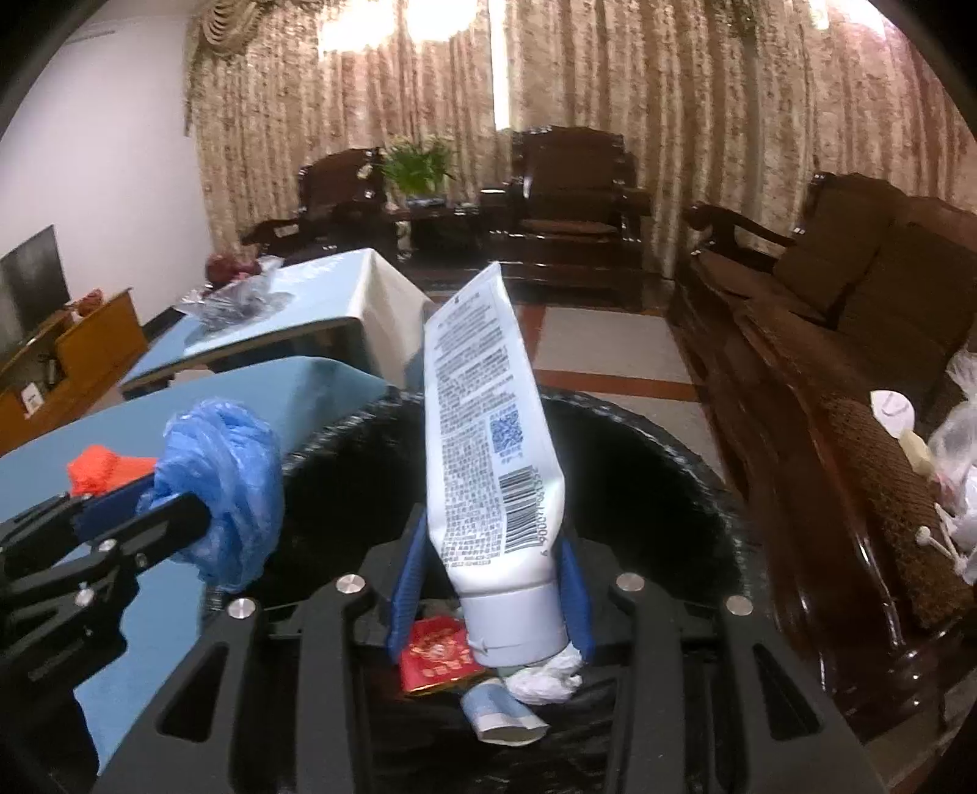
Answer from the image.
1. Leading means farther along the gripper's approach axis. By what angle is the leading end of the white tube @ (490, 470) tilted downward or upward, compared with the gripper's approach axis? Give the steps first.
Ends: upper (463, 266); lower (519, 673)
Axis, lower to upper (right, down, forward): x=-0.13, y=-0.85, z=0.51
Fingers: x=0.00, y=-0.21, z=0.98
Result: 47° up.
